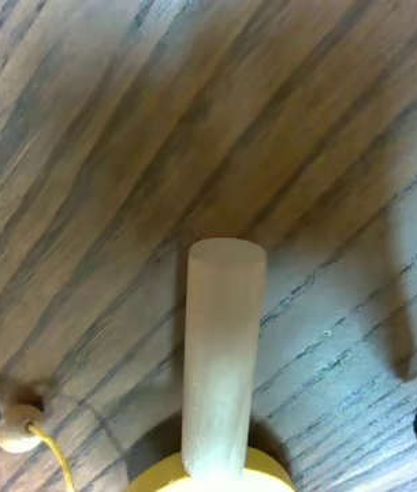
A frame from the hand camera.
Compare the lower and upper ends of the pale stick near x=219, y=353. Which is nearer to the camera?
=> the upper end
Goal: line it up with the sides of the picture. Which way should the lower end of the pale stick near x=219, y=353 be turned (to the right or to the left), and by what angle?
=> turn it to the right by 3°
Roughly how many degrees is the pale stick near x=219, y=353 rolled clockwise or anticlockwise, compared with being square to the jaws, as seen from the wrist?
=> clockwise by 2°
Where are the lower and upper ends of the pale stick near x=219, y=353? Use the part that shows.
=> x=212, y=482 and x=226, y=238
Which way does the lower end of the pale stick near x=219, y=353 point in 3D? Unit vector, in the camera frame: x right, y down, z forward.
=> (-0.04, 0.95, 0.32)
